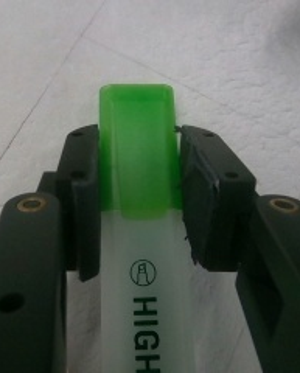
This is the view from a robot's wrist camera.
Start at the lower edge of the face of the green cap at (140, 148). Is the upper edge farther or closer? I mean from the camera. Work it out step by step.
Normal (right, down, forward): (0.10, -0.25, -0.96)
Result: Farther.
